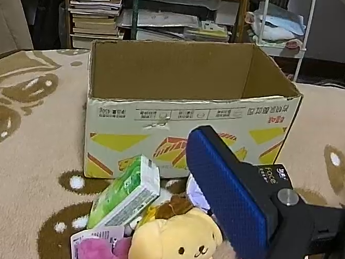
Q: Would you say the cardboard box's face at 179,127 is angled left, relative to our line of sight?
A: No.
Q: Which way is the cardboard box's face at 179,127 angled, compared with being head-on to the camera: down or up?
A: Down.
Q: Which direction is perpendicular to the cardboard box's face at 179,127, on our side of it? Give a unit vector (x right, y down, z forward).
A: (0.20, 0.66, -0.72)
